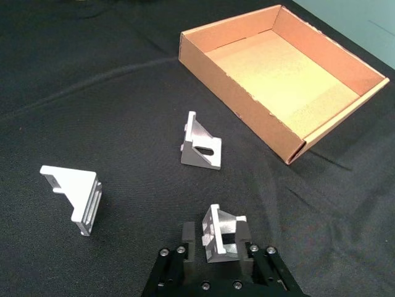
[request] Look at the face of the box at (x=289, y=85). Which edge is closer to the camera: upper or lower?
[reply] The lower edge.
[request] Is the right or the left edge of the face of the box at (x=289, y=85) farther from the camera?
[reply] The right edge.
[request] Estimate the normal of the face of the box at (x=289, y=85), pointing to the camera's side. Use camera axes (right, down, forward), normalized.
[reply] [0.18, -0.55, -0.81]
